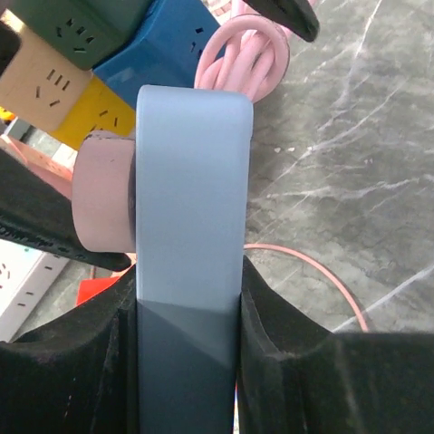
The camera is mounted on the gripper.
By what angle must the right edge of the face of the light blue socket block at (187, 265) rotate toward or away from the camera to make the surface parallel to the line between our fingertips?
turn it toward the camera by 3 degrees
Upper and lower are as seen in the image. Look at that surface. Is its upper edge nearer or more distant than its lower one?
nearer
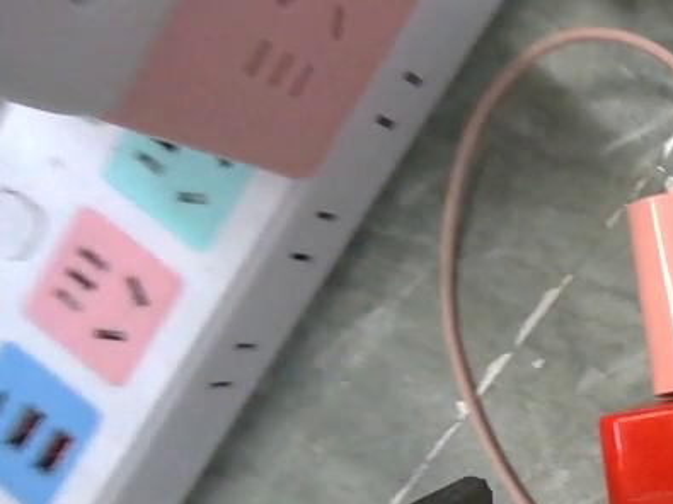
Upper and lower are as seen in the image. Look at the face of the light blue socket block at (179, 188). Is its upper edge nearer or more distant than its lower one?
more distant
